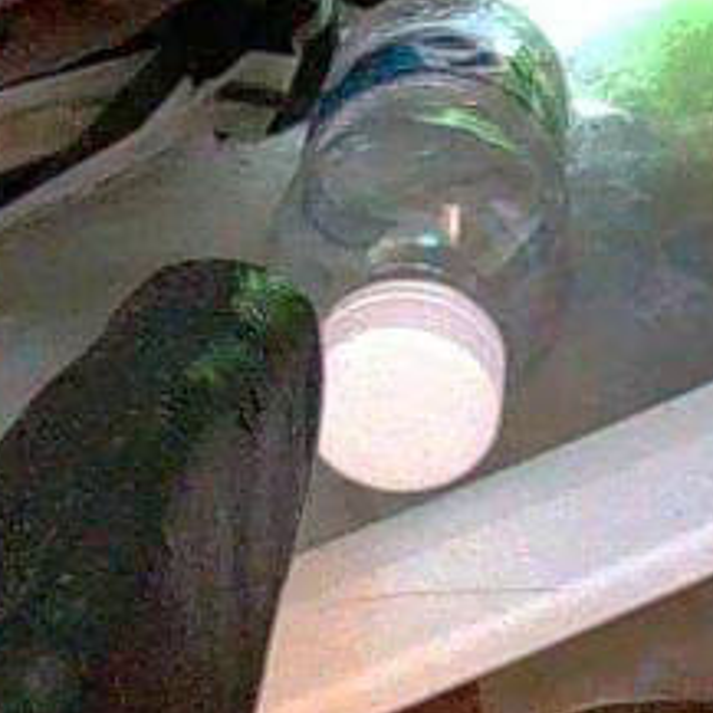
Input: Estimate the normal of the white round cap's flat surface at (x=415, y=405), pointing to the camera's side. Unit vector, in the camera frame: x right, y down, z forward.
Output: [-0.17, 0.49, -0.85]
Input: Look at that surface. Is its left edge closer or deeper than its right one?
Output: Deeper
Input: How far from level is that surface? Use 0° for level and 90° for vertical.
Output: 85 deg
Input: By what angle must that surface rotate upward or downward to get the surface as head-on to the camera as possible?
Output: Turn it 32 deg upward
